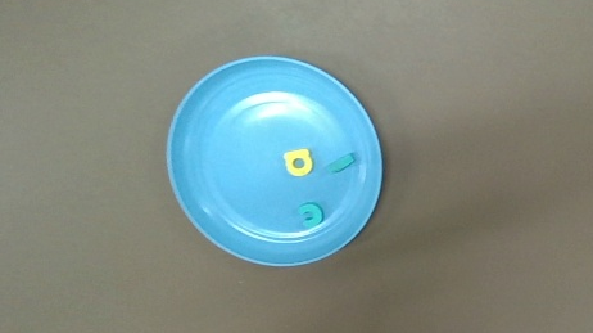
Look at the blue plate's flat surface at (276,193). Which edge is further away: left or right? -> left
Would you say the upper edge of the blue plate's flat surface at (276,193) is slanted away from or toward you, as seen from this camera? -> toward
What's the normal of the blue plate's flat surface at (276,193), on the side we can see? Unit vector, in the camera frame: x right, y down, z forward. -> x=-0.17, y=0.17, z=-0.97
